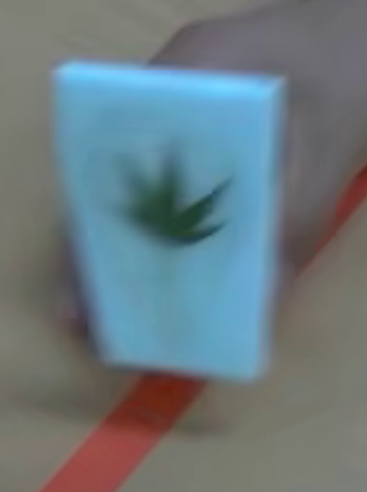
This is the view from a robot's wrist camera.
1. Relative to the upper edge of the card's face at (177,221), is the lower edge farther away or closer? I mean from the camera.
farther away
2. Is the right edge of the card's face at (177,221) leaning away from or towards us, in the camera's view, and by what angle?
towards us by 13 degrees
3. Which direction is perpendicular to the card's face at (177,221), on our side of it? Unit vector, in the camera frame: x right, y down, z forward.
[-0.19, 0.45, -0.87]
